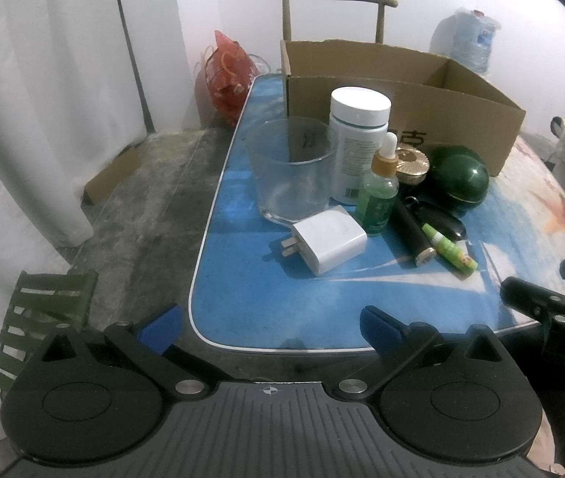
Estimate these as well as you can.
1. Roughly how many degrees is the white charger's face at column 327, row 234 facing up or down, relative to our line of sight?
Up by 38°.
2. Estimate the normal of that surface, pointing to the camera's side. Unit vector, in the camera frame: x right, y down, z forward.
(0.00, -0.60, -0.80)
